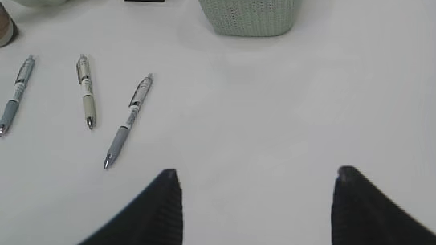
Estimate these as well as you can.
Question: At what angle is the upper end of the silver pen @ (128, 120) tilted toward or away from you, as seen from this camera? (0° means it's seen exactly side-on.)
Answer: 31 degrees away

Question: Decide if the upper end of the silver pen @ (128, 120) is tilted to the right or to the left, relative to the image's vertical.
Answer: Right

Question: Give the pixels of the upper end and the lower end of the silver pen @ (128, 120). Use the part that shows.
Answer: (150, 73) and (106, 169)

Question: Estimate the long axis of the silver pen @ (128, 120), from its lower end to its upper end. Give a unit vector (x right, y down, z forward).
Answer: x=0.22, y=-0.80, z=0.57

